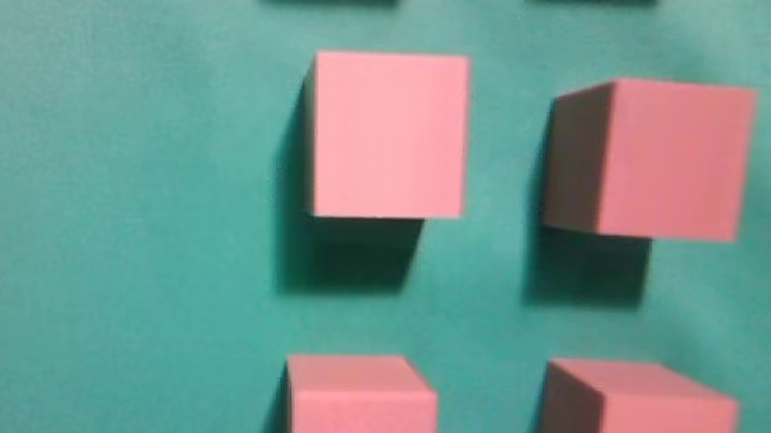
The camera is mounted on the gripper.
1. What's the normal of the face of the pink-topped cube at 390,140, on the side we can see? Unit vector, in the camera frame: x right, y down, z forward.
(0.17, 0.11, -0.98)
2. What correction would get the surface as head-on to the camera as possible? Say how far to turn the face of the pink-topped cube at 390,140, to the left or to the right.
turn it 10 degrees left
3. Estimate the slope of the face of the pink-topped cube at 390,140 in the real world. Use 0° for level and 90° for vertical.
3 degrees
